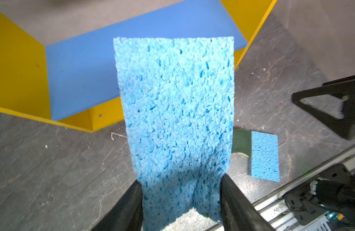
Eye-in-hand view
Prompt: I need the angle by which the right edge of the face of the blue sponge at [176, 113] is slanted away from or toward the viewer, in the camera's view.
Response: away by 5 degrees

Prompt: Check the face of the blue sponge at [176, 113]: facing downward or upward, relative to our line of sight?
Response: down

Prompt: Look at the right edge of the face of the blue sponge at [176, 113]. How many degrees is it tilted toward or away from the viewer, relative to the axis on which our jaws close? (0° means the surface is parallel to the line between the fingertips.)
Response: away by 7 degrees

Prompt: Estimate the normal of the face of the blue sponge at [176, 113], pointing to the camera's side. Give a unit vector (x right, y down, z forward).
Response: [0.10, 0.24, -0.96]

